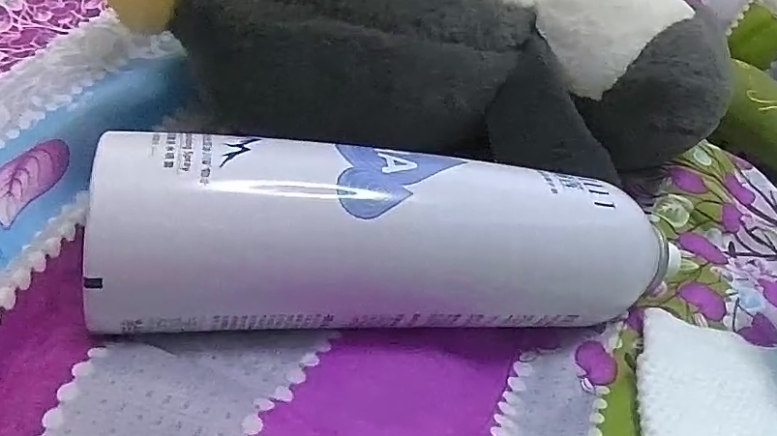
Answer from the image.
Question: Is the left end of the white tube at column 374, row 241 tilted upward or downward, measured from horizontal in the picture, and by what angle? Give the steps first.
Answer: Ends: left column 84, row 230; right column 674, row 271
Result: upward by 4 degrees

